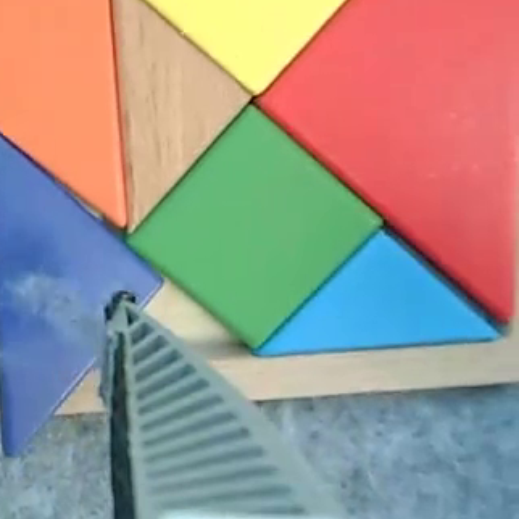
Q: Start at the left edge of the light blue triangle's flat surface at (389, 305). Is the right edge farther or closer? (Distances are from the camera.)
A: farther
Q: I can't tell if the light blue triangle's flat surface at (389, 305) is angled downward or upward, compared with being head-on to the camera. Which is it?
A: down
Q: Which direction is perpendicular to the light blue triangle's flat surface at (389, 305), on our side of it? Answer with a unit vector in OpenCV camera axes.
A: [0.26, 0.31, -0.92]
